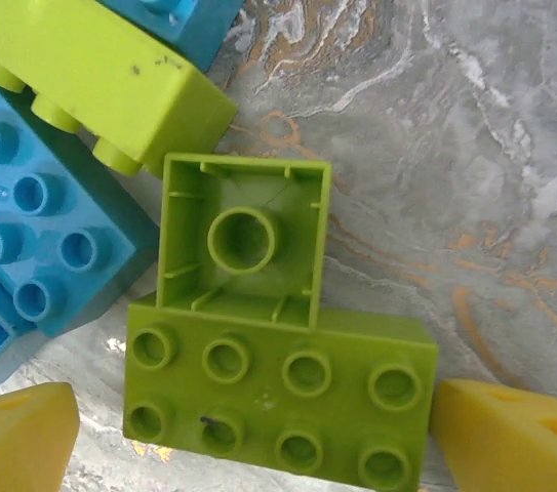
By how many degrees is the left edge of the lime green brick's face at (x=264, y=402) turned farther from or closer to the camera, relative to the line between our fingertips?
Farther from the camera by 11 degrees.
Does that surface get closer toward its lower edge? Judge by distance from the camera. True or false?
False.
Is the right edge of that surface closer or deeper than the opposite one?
Closer.
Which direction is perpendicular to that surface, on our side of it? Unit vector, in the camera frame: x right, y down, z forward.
x=-0.14, y=0.10, z=-0.99
